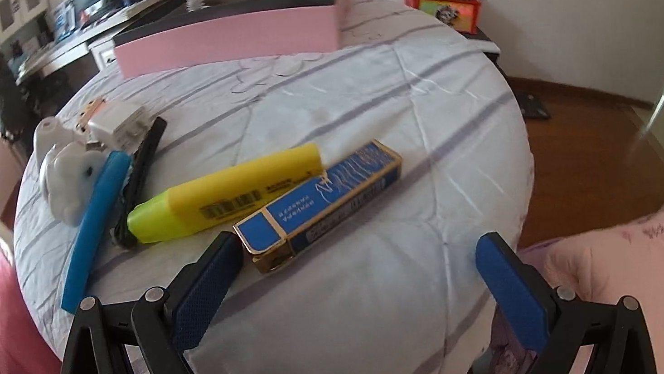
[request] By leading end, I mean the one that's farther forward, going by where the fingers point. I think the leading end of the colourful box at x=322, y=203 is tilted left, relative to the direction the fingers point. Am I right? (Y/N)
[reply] N
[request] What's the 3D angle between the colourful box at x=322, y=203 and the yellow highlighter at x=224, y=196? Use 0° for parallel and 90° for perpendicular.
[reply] 17 degrees
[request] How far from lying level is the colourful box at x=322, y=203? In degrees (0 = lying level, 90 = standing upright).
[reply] 1 degree
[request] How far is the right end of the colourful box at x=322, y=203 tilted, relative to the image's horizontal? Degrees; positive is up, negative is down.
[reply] 35
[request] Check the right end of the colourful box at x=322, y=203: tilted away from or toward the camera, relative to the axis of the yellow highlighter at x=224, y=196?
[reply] Away
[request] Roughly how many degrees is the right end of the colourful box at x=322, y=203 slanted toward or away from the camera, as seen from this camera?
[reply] Away by 20 degrees
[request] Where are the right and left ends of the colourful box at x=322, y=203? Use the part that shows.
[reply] x=395, y=150 and x=248, y=255
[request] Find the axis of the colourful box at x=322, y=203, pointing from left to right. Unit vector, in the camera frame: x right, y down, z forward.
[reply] x=0.76, y=-0.53, z=0.37
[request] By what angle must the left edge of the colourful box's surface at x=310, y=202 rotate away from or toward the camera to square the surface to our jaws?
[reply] Turn it away from the camera by 2 degrees
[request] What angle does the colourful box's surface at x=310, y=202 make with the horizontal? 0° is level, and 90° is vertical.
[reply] 3 degrees
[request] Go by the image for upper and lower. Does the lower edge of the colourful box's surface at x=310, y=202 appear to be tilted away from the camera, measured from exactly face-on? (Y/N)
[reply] N
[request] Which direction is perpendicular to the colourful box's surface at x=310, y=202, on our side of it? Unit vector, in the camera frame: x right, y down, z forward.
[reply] x=-0.02, y=-0.61, z=-0.79
